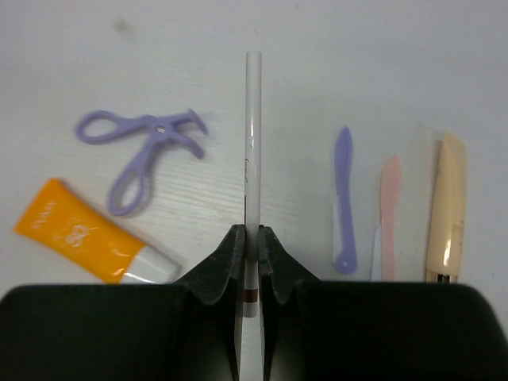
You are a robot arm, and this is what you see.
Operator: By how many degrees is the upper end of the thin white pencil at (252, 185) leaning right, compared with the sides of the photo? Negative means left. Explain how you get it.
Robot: Ends: upper (254, 51); lower (251, 317)
Result: 1
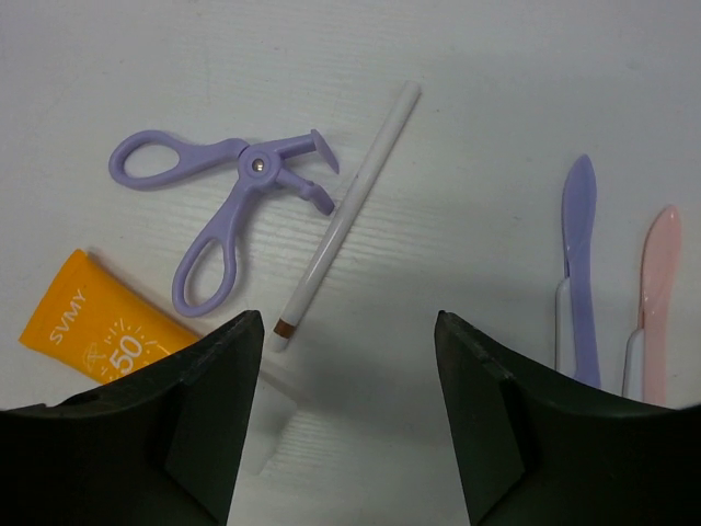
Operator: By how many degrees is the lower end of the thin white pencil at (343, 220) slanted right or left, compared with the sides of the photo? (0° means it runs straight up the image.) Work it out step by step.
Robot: Ends: lower (274, 351); upper (417, 83)
Result: 28° left
